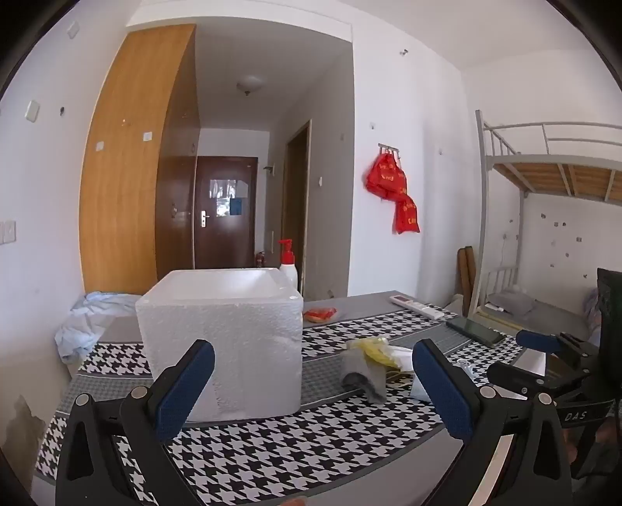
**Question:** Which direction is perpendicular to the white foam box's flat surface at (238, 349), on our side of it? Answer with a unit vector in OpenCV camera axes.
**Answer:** x=0.37, y=0.14, z=-0.92

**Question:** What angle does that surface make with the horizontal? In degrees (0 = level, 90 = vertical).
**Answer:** 90°

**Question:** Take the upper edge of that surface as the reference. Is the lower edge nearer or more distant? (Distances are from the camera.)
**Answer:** more distant

